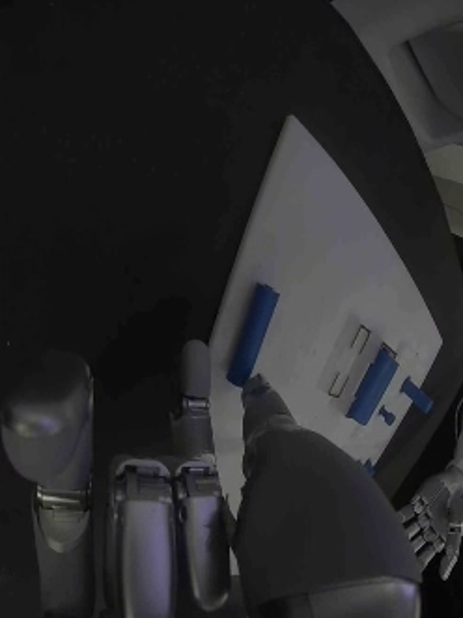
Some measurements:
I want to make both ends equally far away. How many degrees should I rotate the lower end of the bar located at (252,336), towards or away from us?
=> turn it towards us by 7°
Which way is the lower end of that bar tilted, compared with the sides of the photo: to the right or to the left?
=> to the left
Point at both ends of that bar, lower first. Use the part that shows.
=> (235,385) and (270,287)
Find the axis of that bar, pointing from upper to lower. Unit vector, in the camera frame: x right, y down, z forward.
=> (-0.38, 0.92, 0.08)
